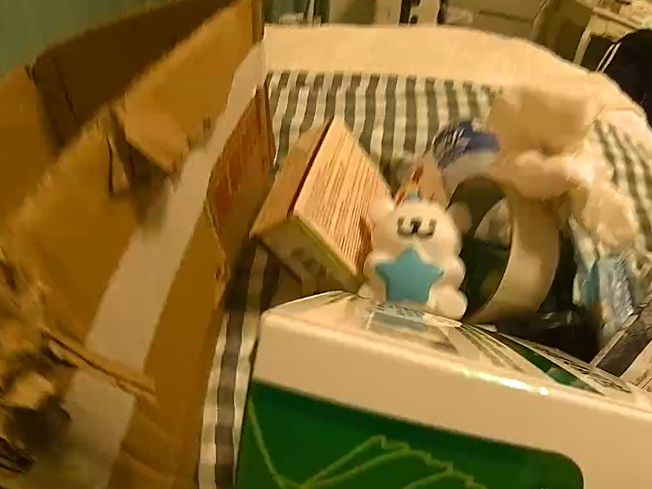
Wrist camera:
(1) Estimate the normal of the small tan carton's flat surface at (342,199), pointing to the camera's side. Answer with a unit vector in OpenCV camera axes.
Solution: (0.65, -0.44, -0.62)
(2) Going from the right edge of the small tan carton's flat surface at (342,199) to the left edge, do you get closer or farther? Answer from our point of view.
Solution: Closer
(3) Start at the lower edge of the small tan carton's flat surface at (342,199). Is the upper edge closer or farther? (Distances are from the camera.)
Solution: Farther
